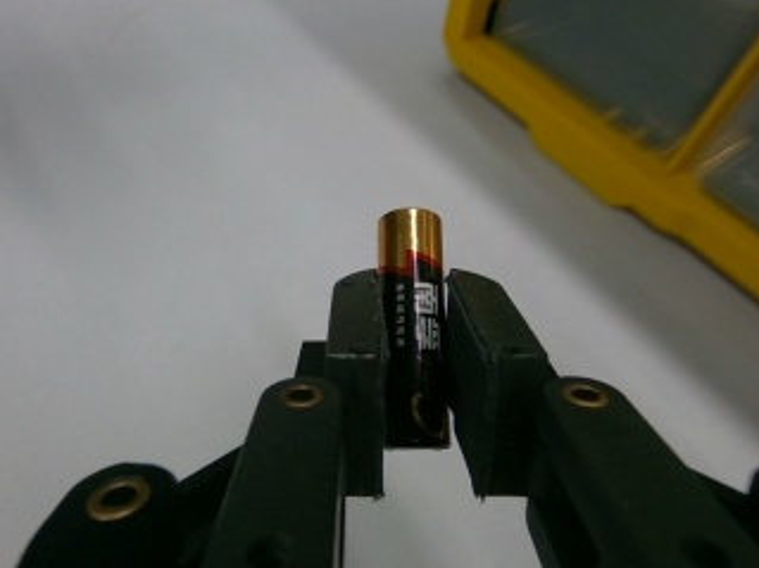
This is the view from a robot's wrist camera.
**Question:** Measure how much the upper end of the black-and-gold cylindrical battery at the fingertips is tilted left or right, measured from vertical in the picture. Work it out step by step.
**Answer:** Ends: upper [409, 209]; lower [418, 447]
Result: 2° left

